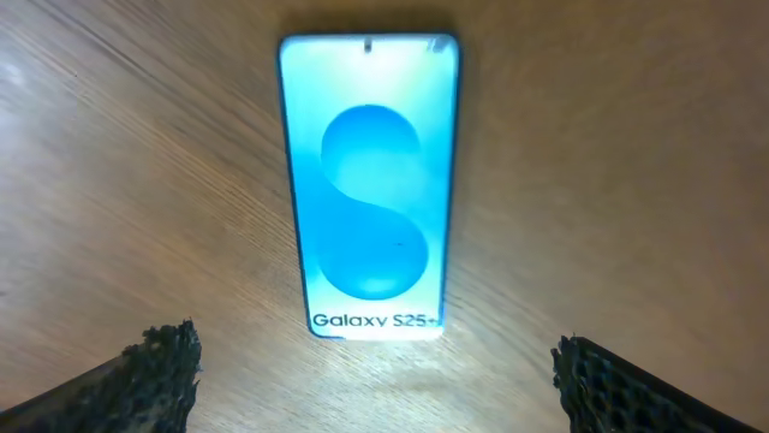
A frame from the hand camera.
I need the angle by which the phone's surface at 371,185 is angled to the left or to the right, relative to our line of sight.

2° to the left

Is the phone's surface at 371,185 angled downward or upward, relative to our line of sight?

downward

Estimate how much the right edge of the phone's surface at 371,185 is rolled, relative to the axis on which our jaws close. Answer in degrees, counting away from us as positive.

0

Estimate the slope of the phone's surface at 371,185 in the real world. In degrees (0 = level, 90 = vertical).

1°

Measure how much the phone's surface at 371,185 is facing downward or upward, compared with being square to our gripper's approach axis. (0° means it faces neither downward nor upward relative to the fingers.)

0°

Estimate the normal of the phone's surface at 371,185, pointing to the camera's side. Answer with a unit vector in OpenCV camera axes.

x=0.00, y=0.44, z=-0.90

